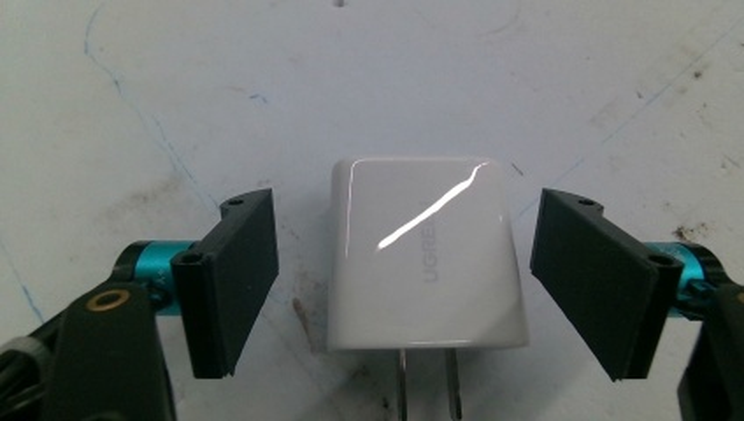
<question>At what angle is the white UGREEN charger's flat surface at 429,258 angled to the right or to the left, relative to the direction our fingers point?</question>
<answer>3 deg right.</answer>
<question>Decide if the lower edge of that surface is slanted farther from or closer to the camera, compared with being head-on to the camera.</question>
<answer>Closer.</answer>
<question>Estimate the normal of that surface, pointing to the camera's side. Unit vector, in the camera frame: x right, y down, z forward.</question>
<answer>[0.04, -0.38, -0.93]</answer>
